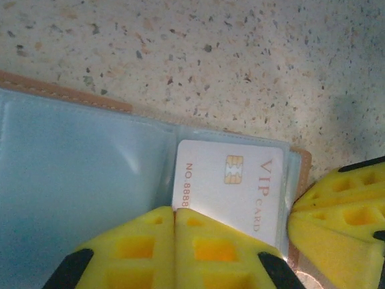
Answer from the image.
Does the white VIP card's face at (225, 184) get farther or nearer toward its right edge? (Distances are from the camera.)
farther
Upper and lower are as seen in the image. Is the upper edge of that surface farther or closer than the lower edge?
closer
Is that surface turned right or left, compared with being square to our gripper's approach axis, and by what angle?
28° right
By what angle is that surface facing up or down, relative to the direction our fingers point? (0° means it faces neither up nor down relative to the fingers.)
23° up
